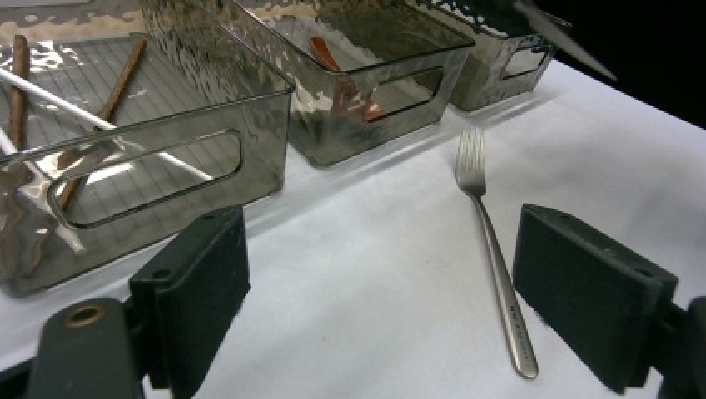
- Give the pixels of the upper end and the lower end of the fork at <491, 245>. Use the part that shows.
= <458, 128> and <529, 378>
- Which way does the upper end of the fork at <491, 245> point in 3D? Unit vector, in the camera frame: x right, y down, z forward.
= [0.04, -0.71, 0.70]
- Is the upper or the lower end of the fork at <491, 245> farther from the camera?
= The upper end.
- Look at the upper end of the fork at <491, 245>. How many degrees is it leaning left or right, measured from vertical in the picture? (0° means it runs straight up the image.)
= Left by 16°.
